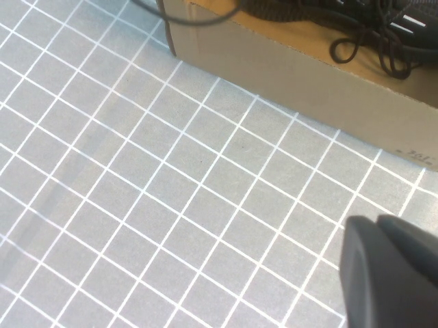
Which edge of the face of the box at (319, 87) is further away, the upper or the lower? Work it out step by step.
Normal (right, down, forward): (-0.46, 0.88, -0.14)
Result: Lower
